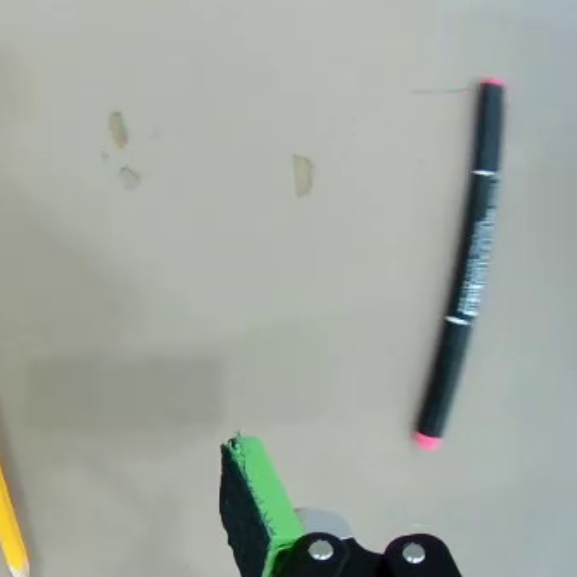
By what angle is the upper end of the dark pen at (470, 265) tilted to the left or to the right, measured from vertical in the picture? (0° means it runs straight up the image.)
To the right by 11°
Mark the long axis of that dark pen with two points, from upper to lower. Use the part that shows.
(493, 78) and (423, 448)
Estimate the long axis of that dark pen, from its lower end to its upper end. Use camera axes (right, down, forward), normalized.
[0.19, -0.97, -0.13]
